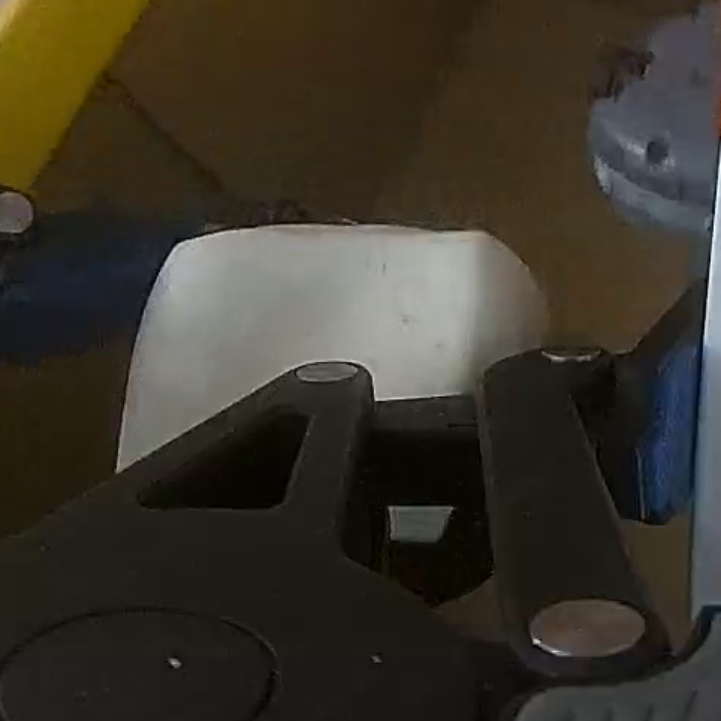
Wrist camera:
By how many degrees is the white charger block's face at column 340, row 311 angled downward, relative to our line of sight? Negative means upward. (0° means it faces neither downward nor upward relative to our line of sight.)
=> -25
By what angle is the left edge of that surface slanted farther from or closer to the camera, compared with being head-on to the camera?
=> 16° farther from the camera
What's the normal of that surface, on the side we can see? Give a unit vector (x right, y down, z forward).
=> [-0.25, -0.38, -0.89]
